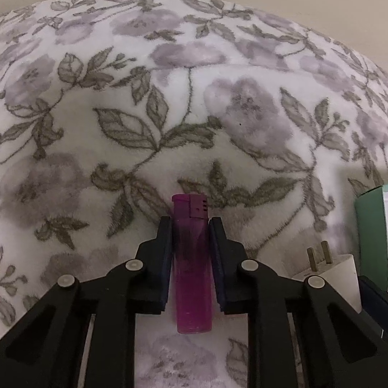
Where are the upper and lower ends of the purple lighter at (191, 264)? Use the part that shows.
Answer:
(189, 193) and (193, 333)
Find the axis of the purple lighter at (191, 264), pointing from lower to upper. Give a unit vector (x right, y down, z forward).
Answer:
(-0.03, -0.99, 0.14)
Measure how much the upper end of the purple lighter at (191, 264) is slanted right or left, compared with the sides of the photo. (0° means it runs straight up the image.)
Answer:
Left by 2 degrees
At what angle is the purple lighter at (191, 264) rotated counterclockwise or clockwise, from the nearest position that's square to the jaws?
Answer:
Counterclockwise by 2 degrees
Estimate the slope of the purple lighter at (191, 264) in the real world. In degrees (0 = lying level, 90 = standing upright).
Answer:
7 degrees
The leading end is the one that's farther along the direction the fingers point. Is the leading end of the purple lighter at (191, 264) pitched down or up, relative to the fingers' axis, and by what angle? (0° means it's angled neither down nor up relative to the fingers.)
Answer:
Up by 60 degrees
